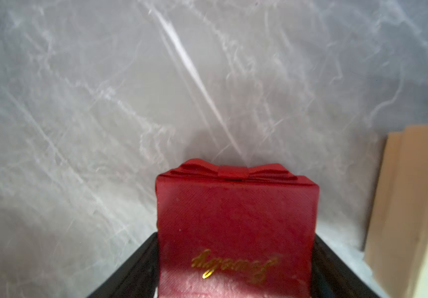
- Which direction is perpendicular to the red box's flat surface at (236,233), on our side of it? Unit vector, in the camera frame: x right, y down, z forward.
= x=-0.18, y=0.18, z=-0.97
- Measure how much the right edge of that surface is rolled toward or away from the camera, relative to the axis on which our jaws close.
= 4° toward
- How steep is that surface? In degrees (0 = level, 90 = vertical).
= 6°
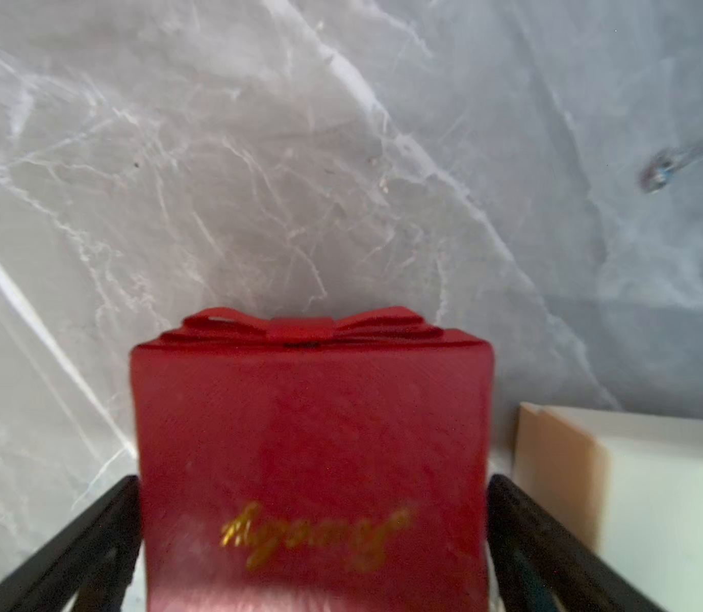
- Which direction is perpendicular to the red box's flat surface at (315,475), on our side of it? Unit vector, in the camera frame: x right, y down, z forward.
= x=0.10, y=0.06, z=-0.99
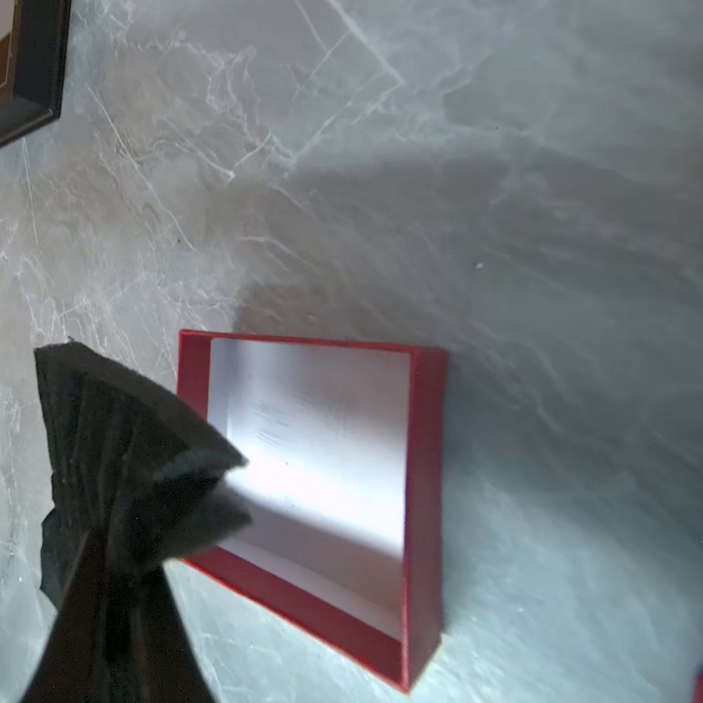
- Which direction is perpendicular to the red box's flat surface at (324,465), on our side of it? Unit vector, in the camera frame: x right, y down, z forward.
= x=-0.35, y=-0.03, z=-0.94
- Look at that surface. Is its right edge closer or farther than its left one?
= Closer
